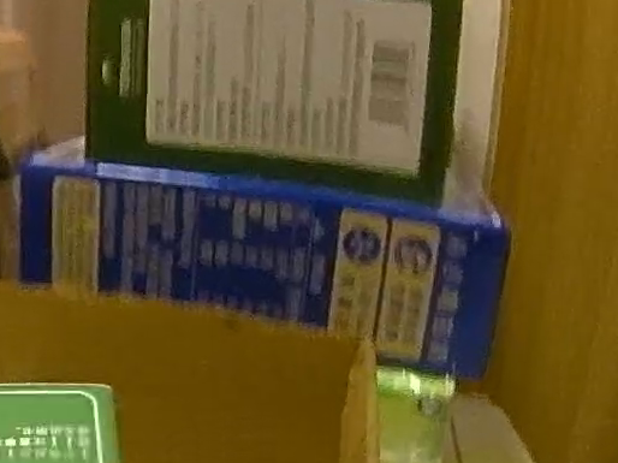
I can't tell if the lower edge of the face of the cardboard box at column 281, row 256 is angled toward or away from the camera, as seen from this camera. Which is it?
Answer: away
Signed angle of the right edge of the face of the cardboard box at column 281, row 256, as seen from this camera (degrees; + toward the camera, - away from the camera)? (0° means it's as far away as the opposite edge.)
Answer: 7
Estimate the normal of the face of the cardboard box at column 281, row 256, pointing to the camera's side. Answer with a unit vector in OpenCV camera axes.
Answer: [-0.09, 0.21, -0.97]
